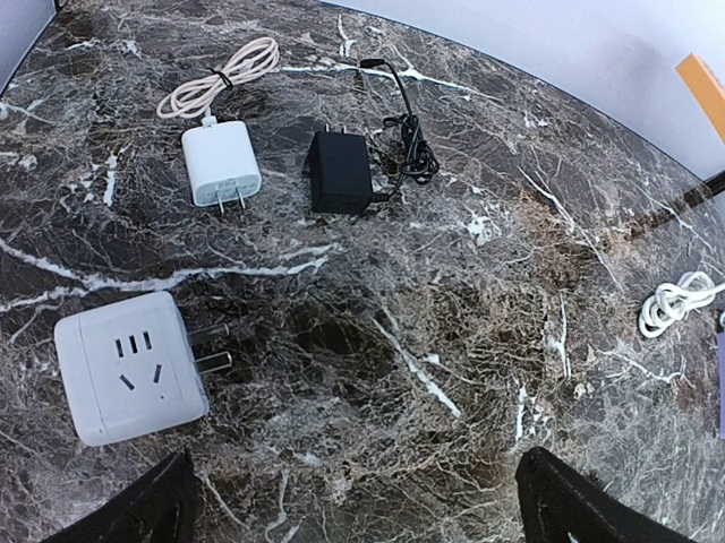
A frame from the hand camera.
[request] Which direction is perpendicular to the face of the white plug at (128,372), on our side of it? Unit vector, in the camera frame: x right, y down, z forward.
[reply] x=0.34, y=-0.32, z=-0.88
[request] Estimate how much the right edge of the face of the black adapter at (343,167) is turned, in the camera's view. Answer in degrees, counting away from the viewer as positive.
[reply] 20
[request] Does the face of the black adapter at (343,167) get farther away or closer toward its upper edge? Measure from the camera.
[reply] Farther away.
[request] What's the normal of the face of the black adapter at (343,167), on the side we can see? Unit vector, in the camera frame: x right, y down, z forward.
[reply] x=0.32, y=-0.32, z=-0.89
